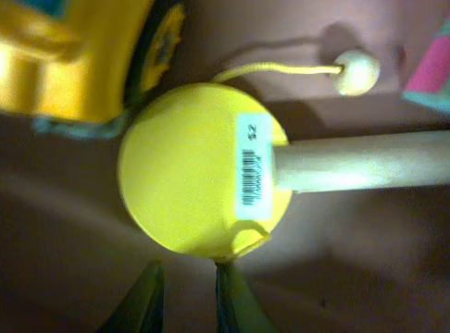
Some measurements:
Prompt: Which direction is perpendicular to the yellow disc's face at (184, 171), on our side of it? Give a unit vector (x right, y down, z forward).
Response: (0.06, 0.17, -0.98)

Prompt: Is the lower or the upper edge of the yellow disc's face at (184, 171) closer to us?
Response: The upper edge

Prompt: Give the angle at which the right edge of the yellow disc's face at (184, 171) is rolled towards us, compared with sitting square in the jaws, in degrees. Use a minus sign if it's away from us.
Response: 4

